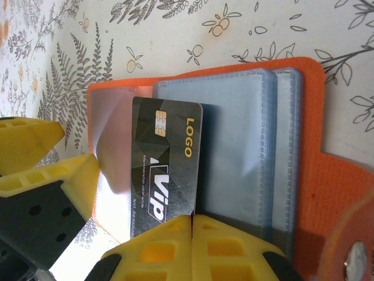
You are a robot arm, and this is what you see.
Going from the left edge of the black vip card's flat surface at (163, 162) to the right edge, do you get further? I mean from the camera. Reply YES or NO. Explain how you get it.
Normal (right, down, forward): [-0.67, 0.10, -0.73]
Result: NO
